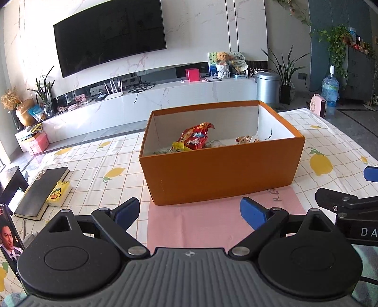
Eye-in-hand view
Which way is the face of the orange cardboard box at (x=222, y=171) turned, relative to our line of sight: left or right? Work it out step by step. Normal (right, down, forward): (0.07, 0.54, -0.84)
Result: right
